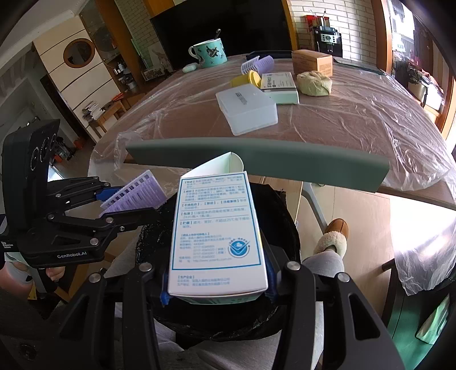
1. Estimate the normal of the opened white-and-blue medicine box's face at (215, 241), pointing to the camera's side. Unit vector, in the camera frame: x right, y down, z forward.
(-0.04, -0.68, -0.73)
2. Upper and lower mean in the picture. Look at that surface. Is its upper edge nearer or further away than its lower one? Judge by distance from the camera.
Further away
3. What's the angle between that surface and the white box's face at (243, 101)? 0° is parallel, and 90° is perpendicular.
13°
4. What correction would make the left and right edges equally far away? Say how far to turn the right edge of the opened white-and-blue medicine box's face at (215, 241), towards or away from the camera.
Turn it 6° away from the camera
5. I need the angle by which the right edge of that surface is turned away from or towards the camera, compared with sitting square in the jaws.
5° towards
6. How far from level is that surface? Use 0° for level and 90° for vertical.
12°
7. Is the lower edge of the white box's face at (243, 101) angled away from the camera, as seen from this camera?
No
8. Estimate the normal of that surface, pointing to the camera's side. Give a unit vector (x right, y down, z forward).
(-0.25, -0.59, -0.77)
